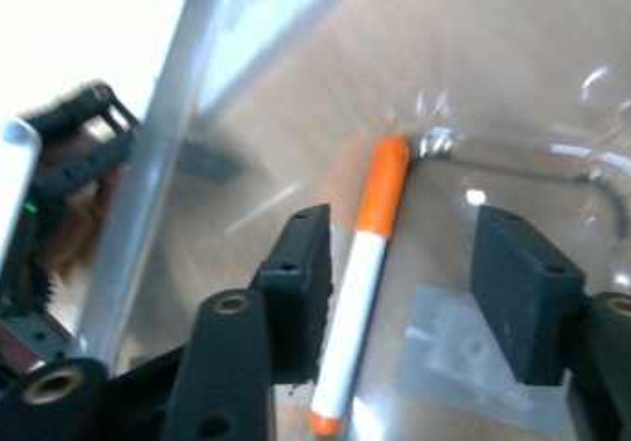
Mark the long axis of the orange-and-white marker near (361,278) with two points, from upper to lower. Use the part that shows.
(395,136) and (322,435)
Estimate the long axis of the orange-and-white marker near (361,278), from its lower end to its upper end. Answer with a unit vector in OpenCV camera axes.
[0.25, -0.97, 0.07]
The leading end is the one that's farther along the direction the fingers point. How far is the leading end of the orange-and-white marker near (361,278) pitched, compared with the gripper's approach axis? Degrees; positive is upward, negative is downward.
67
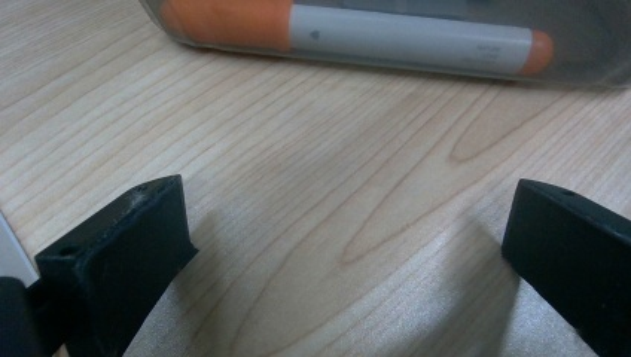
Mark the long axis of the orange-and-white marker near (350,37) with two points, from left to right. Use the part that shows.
(160,23) and (554,53)
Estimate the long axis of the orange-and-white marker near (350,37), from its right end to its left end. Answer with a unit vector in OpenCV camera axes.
[-0.99, -0.10, 0.05]
